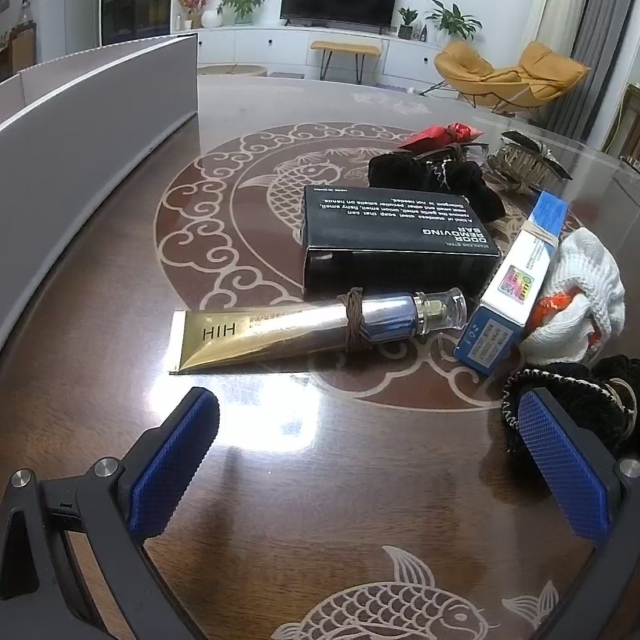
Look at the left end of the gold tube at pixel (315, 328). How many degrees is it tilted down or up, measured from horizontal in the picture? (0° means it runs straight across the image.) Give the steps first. Ends: left (165, 347); right (466, 306)
Result: 8 degrees down.
